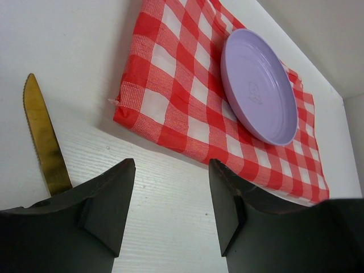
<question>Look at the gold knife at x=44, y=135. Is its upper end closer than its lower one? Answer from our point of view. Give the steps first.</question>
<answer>Ends: upper x=26, y=74; lower x=61, y=192
Axis, lower to upper (right, down, forward): [-0.32, -0.94, 0.07]
Result: no</answer>
